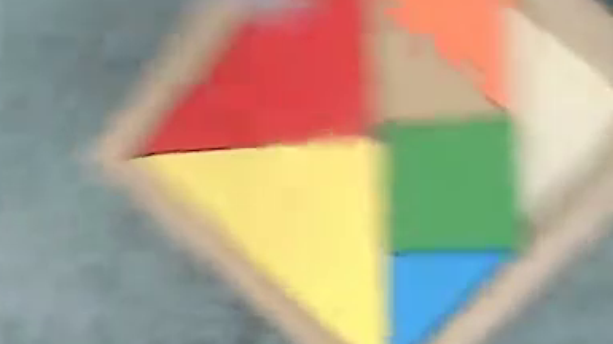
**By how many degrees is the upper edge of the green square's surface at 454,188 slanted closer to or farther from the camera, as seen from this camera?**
Farther by 2 degrees

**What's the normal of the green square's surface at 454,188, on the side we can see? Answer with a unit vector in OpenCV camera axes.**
[0.05, -0.06, -1.00]

